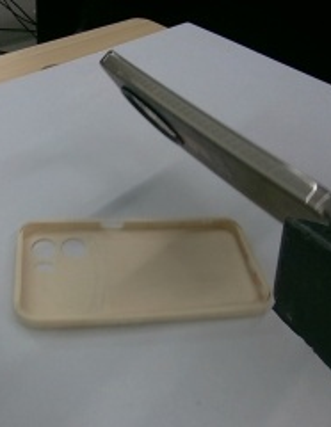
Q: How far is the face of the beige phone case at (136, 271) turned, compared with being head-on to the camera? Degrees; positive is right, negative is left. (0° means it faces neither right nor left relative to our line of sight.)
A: 11
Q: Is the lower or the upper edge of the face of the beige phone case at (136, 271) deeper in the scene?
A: Upper
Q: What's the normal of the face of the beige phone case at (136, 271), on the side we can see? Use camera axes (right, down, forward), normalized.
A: (0.21, -0.69, -0.69)
